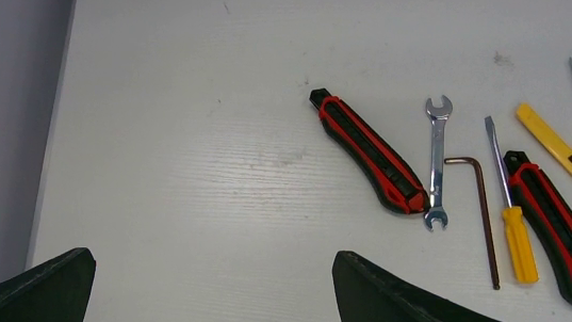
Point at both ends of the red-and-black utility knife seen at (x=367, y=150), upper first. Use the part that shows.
(x=314, y=89) and (x=421, y=214)
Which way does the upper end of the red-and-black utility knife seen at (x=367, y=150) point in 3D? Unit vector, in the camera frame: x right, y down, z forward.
(-0.58, -0.75, 0.30)
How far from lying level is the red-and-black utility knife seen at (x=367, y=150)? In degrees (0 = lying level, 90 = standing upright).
2°
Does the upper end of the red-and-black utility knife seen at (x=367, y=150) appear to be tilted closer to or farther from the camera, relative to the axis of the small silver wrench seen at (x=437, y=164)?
closer to the camera
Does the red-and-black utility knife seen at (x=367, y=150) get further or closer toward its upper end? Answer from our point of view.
further
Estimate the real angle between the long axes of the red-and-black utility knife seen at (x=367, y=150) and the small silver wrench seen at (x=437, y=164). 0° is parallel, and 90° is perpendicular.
41°
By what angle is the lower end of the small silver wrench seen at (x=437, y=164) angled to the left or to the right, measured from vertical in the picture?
2° to the left
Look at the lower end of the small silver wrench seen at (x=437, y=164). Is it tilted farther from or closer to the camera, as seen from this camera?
closer to the camera
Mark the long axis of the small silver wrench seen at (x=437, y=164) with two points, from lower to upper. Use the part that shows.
(x=435, y=231) and (x=439, y=95)
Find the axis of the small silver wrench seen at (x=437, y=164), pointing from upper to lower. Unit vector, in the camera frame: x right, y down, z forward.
(-0.09, 0.94, -0.32)
